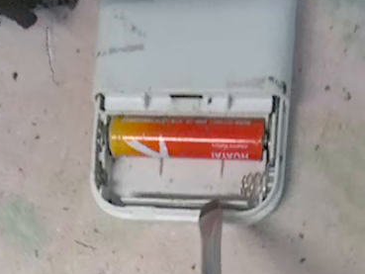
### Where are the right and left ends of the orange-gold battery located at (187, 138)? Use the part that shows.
(265, 142) and (108, 135)

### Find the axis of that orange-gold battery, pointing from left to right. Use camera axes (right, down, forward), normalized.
(0.96, 0.03, -0.27)

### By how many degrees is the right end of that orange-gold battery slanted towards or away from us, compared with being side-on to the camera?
Towards by 15°.

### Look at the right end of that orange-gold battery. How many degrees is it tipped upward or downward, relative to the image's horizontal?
Down by 2°.

